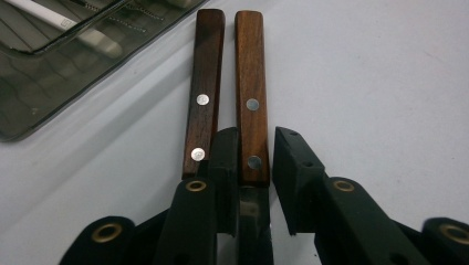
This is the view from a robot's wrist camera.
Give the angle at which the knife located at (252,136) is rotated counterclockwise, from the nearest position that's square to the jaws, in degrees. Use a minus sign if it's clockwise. 1
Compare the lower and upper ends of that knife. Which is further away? the upper end
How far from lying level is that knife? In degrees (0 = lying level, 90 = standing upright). 3°
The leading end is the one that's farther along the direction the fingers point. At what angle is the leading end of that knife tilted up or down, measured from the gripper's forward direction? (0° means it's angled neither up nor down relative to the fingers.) 54° up
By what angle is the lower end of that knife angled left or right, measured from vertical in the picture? 2° right
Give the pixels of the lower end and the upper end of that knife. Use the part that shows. (257,264) and (247,11)
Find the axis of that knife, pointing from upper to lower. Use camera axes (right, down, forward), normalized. [0.01, 0.95, -0.32]
